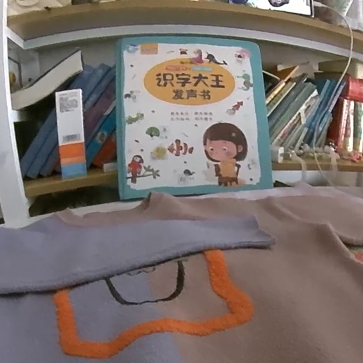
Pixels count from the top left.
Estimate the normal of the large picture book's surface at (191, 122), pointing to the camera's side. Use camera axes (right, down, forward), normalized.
[0.14, -0.14, -0.98]
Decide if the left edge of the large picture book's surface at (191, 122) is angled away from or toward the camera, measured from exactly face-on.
toward the camera
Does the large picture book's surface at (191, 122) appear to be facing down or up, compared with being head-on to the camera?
up
